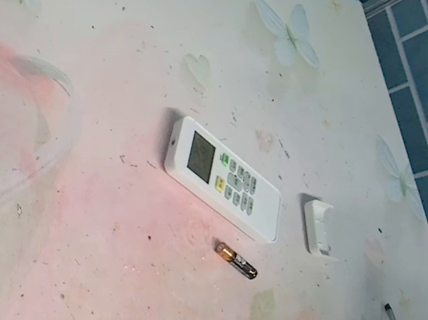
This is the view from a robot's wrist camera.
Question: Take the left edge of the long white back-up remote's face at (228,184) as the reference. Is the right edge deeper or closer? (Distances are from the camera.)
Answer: Deeper.

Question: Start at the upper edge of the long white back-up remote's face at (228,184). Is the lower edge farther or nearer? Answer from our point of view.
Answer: Nearer.

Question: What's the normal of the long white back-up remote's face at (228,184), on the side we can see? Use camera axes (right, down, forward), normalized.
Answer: (0.75, -0.28, -0.60)

